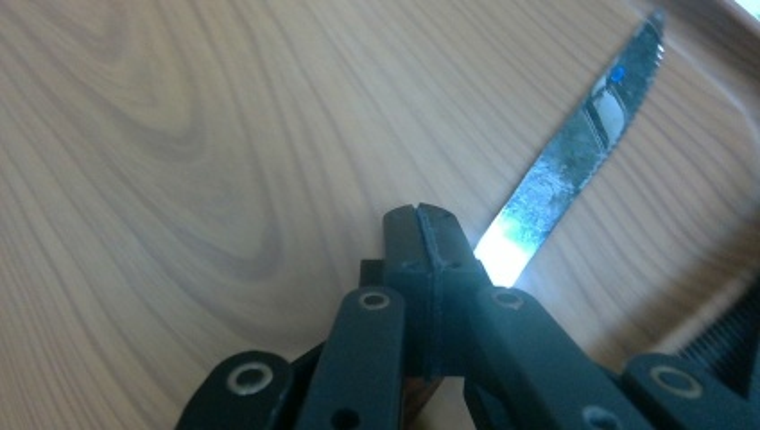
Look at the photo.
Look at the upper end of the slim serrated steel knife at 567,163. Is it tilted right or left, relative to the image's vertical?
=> right
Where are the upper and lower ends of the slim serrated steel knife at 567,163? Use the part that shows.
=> 673,16 and 485,278
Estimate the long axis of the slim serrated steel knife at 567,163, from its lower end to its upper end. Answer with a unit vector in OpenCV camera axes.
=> (0.60, -0.80, 0.06)
